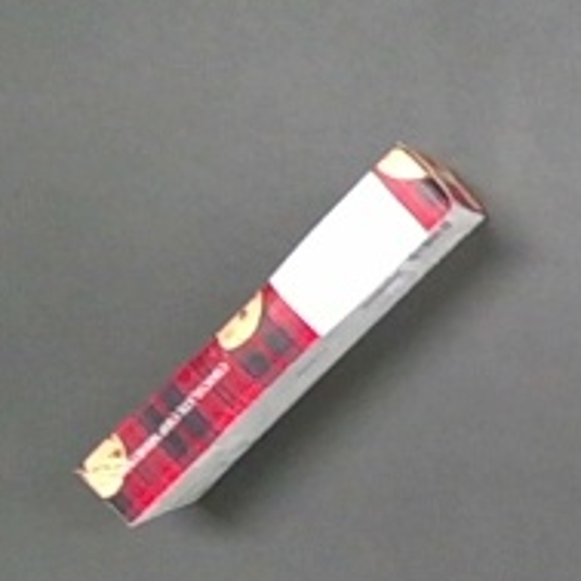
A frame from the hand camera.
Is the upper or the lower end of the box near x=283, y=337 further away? lower
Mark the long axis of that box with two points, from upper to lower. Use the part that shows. x=448, y=169 and x=115, y=510
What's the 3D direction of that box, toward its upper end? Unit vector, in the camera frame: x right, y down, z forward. [0.67, -0.70, -0.24]
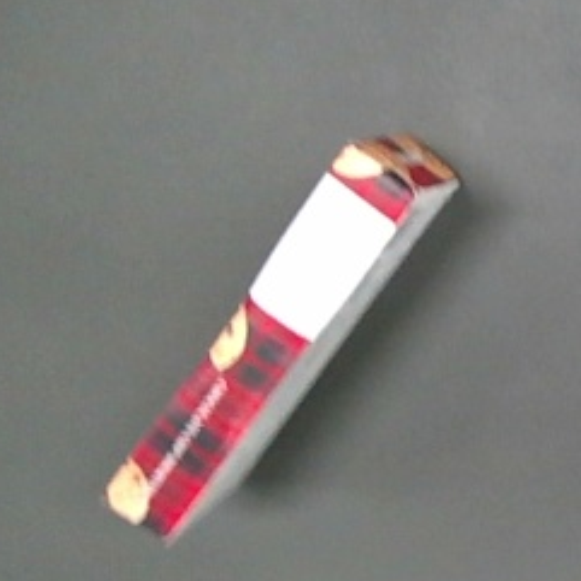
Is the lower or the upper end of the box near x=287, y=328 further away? lower
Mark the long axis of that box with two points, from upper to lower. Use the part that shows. x=417, y=142 and x=146, y=530
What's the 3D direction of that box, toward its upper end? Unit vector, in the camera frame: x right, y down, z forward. [0.50, -0.78, -0.37]
